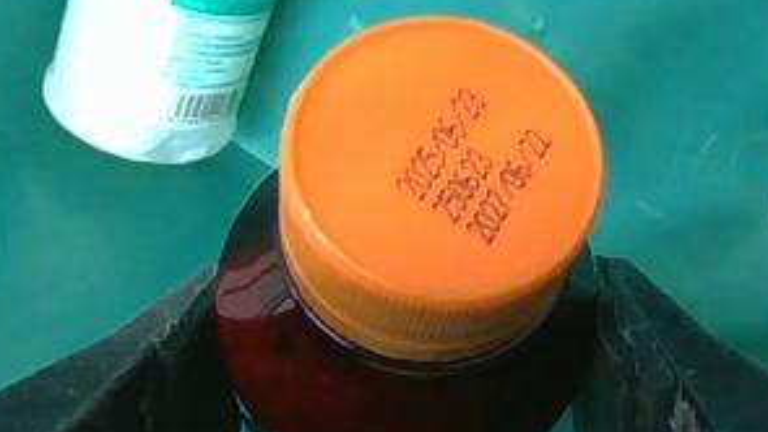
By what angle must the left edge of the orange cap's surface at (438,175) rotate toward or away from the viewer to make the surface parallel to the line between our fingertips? turn it 7° away from the viewer
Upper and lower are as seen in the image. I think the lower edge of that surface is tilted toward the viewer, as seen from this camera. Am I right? yes
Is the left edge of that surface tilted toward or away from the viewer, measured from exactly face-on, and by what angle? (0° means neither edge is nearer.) 8° toward the viewer
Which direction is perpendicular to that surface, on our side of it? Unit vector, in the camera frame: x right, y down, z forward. (0.08, -0.41, -0.91)
